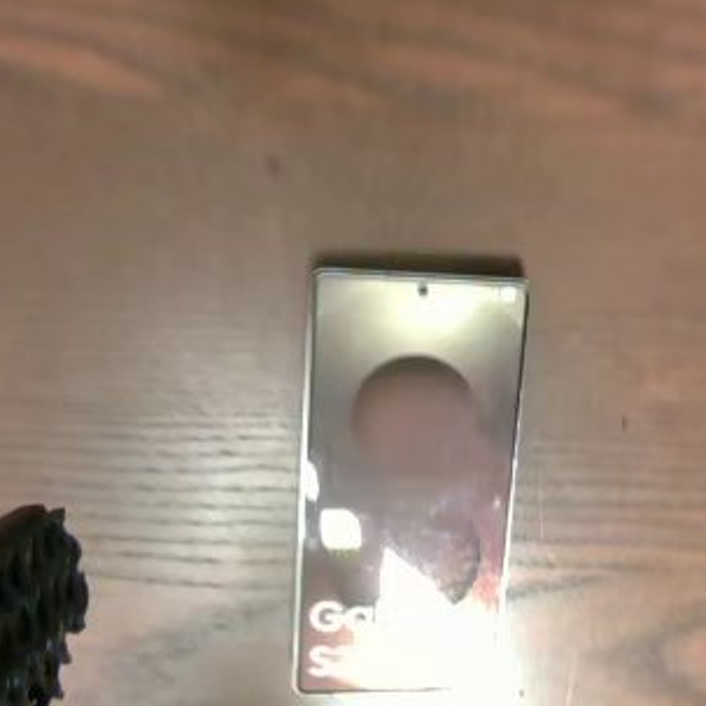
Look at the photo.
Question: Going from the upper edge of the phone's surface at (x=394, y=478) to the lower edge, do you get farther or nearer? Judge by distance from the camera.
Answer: farther

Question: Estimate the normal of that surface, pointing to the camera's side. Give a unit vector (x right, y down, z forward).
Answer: x=-0.06, y=0.27, z=-0.96

